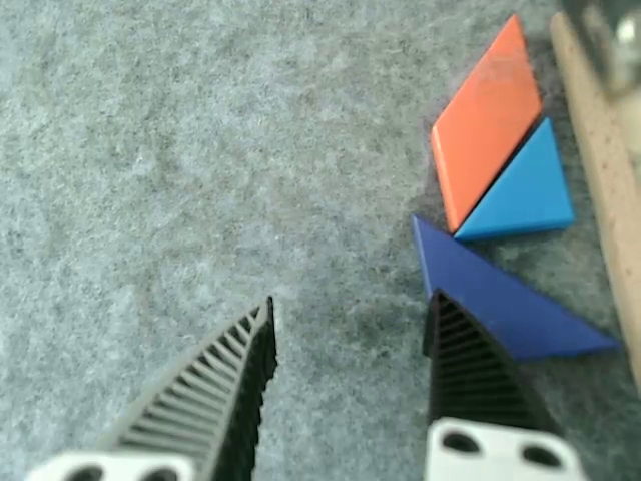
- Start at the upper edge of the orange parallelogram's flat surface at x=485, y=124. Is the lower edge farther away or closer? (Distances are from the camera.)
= closer
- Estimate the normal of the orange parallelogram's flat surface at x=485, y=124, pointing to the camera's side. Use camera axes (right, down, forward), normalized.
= x=-0.26, y=-0.23, z=-0.94
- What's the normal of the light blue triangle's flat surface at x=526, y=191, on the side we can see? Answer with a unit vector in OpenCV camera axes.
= x=-0.24, y=-0.24, z=-0.94
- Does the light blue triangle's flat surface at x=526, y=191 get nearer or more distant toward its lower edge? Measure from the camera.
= nearer
